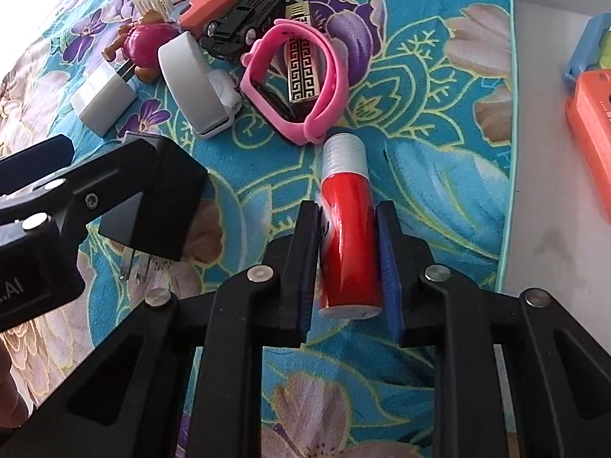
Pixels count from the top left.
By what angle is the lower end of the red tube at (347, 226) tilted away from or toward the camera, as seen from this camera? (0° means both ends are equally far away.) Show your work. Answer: Ends: lower (353, 319); upper (341, 133)
Axis, upper to lower (right, down, forward): [-0.02, 0.87, -0.50]
Result: toward the camera by 33 degrees
